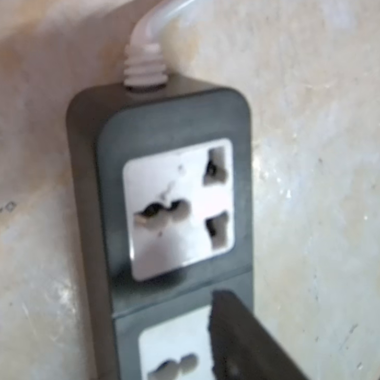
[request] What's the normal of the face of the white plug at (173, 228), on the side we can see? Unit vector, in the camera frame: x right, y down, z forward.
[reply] (0.52, 0.35, -0.78)
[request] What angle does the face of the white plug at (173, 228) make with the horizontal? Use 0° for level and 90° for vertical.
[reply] 0°
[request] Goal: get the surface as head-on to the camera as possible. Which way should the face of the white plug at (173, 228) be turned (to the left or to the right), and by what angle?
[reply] Turn it 32° left
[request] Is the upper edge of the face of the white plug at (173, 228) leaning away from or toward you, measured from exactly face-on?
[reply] Toward
